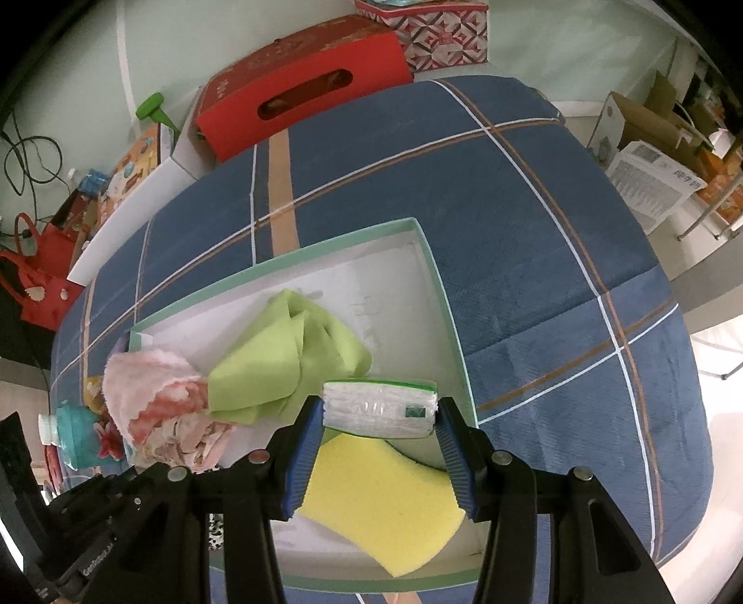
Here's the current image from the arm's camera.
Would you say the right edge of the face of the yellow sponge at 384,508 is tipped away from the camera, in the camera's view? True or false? False.
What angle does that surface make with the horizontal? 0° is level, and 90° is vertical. 3 degrees.
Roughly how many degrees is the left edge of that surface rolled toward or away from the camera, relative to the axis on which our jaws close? 13 degrees away.
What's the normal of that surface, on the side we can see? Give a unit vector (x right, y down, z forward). (-0.24, -0.27, -0.93)
